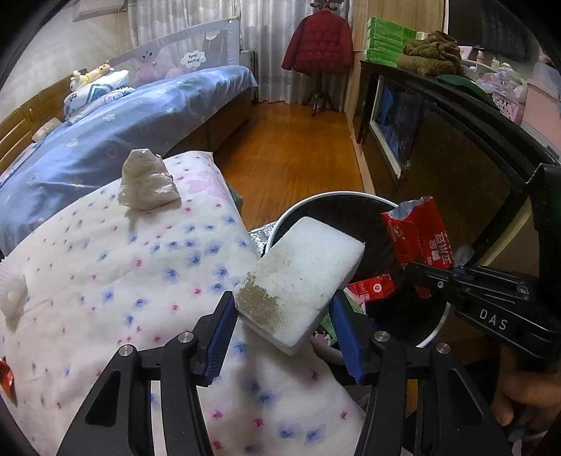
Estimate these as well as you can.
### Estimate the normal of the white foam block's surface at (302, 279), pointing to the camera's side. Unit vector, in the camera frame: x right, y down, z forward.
(-0.01, -0.66, -0.75)

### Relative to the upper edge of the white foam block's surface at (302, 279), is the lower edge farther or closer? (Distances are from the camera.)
closer

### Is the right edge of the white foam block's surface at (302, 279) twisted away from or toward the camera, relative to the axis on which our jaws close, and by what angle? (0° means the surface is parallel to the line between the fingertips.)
toward the camera by 1 degree

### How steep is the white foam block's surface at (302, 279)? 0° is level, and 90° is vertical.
3 degrees

